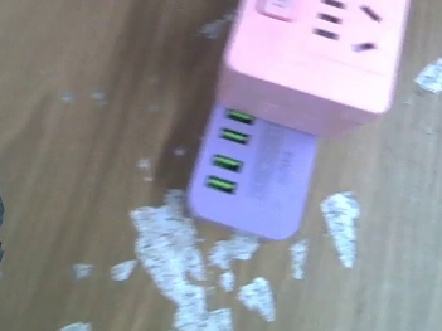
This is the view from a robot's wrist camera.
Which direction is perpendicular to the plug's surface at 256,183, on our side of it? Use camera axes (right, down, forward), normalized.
(0.08, -0.15, -0.99)
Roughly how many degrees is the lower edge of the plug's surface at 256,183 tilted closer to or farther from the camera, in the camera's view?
closer to the camera by 7°
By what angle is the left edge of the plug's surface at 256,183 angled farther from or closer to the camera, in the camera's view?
closer to the camera by 8°
